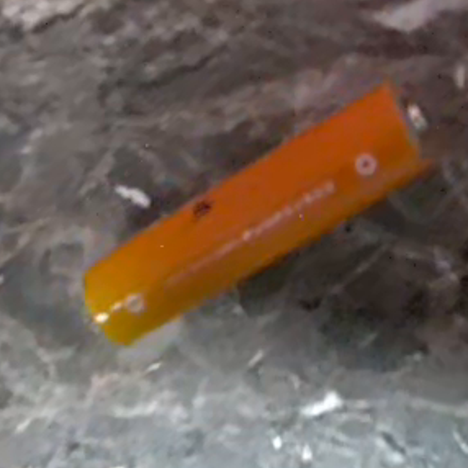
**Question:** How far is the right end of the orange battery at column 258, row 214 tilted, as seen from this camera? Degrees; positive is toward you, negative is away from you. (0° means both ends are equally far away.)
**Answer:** 23

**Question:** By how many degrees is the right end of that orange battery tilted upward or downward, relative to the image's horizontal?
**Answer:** Up by 32 degrees.

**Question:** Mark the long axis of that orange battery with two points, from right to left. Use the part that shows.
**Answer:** column 417, row 116 and column 92, row 317

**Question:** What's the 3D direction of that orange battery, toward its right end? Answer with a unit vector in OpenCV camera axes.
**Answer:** x=0.80, y=-0.45, z=-0.40

